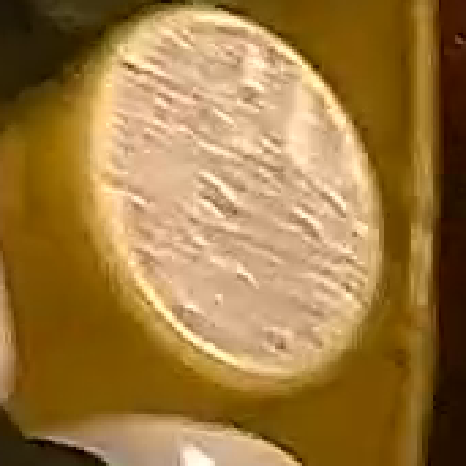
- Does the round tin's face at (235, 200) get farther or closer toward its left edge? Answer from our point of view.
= Closer
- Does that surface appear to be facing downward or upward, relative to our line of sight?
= Upward
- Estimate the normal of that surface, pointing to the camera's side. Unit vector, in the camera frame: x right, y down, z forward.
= x=0.63, y=-0.34, z=-0.70
